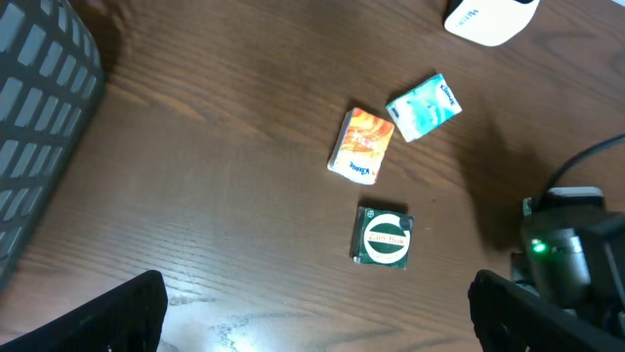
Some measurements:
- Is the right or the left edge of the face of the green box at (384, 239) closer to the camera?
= Left
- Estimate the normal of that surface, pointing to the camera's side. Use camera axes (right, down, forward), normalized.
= [0.16, -0.01, -0.99]
